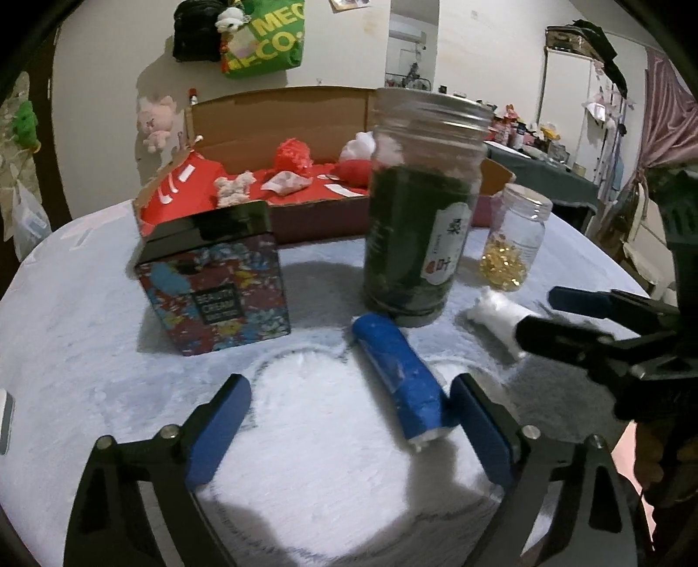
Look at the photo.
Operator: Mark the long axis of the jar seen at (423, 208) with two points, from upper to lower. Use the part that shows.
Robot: (440, 93) and (398, 324)
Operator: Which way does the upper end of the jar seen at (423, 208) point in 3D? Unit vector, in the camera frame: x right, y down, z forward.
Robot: [0.05, -0.80, -0.60]
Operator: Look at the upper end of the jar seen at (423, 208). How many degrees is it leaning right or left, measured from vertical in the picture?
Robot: Right by 10 degrees.
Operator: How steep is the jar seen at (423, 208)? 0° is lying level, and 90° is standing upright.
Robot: 87 degrees.
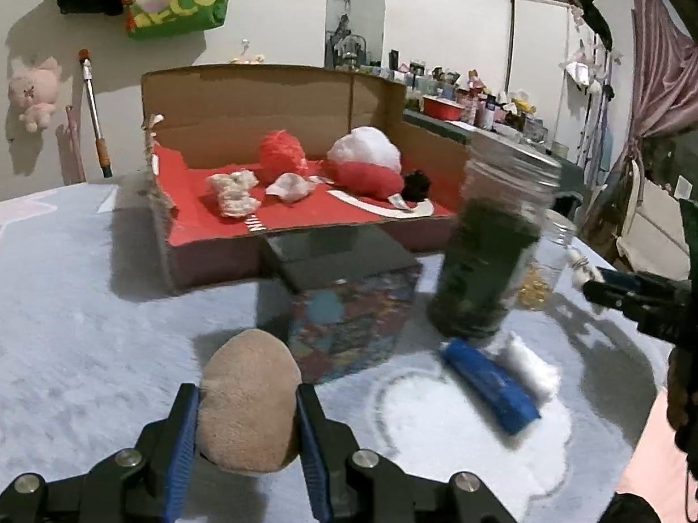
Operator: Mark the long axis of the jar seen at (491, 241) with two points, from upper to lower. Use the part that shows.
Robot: (510, 138) and (459, 341)
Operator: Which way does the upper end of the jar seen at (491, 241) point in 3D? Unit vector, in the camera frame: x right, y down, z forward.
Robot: [0.10, -0.88, -0.46]
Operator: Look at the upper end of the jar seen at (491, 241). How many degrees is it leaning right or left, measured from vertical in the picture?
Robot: Right by 14 degrees.
